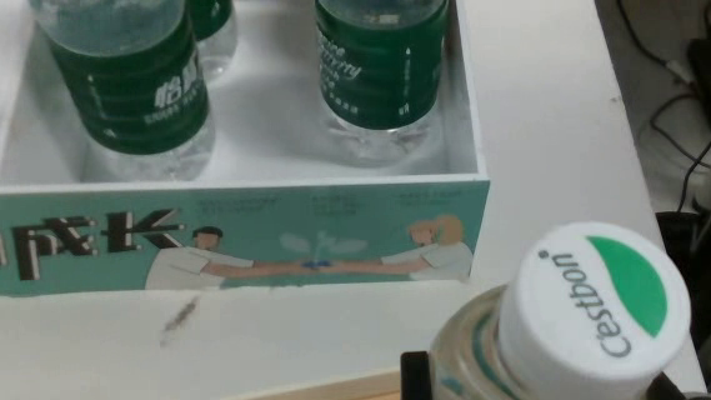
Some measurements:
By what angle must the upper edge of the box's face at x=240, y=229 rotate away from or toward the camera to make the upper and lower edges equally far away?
Turn it 56° away from the camera

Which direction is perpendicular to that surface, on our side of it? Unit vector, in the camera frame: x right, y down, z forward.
x=0.04, y=0.80, z=-0.60

